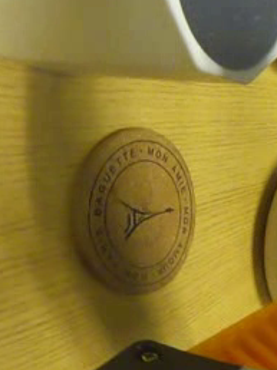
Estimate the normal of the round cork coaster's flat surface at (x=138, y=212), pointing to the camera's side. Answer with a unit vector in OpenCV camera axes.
x=0.75, y=0.06, z=-0.66
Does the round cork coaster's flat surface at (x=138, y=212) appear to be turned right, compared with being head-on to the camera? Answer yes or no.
Yes
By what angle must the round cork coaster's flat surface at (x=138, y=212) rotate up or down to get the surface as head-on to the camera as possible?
Turn it up by 7°
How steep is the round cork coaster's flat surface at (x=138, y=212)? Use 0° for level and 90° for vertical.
1°
